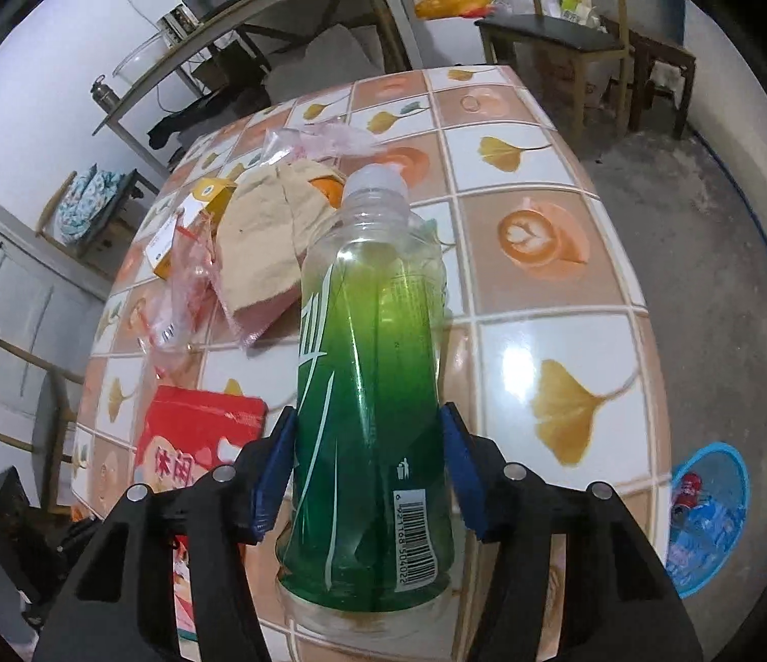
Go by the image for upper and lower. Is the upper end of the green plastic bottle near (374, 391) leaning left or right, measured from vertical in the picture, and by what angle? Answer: 3 degrees right
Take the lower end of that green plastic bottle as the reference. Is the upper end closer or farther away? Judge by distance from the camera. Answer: farther away
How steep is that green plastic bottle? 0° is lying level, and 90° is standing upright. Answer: 2 degrees
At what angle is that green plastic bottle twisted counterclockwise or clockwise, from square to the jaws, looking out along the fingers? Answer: 4 degrees clockwise
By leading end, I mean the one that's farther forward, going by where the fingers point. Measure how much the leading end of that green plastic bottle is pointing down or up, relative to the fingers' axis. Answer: 51 degrees up
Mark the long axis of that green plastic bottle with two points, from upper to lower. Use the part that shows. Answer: (384, 166) and (360, 613)
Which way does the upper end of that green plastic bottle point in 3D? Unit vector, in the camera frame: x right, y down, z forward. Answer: [0.04, -0.90, 0.43]
